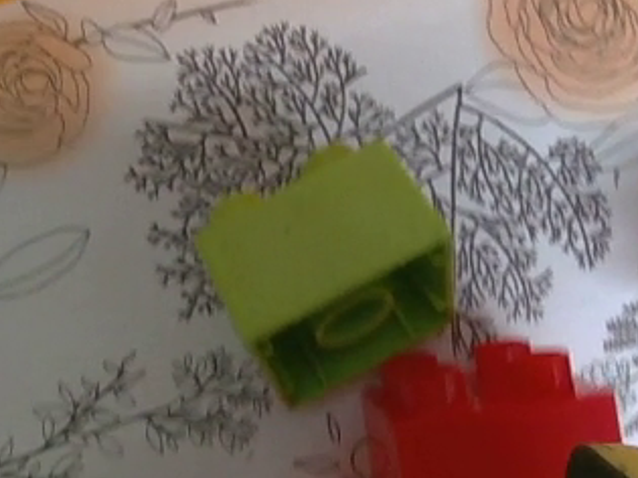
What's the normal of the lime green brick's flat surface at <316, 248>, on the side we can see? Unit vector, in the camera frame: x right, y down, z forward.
[-0.26, -0.26, -0.93]
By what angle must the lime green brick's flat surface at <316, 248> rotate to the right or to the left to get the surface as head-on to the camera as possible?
Turn it right by 16 degrees
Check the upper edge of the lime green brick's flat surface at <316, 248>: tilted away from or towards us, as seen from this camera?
Away
